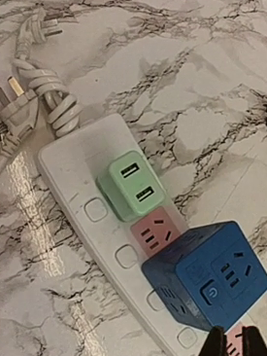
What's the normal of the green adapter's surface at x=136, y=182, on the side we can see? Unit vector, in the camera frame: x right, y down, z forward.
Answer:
[0.29, -0.21, -0.93]
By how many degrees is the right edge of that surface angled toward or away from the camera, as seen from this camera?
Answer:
away from the camera by 18 deg
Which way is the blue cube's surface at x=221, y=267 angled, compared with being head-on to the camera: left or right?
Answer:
right
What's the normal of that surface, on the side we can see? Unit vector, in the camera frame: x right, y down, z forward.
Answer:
[0.32, -0.24, -0.92]
